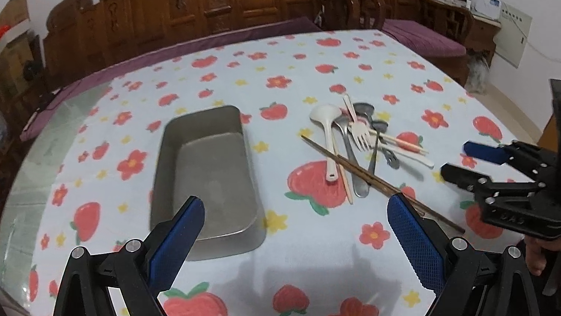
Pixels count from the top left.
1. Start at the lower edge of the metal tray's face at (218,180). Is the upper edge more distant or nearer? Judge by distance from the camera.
more distant
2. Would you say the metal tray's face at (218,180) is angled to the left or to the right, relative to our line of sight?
to the left
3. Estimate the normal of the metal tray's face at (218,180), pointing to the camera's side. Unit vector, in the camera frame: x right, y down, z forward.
x=-0.08, y=-0.66, z=-0.75
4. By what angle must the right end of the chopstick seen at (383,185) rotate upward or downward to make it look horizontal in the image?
turn it upward by 30 degrees
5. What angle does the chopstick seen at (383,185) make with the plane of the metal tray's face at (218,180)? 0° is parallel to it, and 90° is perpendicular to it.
1 degree
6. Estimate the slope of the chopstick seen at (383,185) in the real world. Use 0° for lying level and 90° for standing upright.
2 degrees
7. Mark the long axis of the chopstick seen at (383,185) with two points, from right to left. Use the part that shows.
(465,232) and (300,137)
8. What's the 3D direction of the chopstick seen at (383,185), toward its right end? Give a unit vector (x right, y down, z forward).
x=0.73, y=0.49, z=-0.48
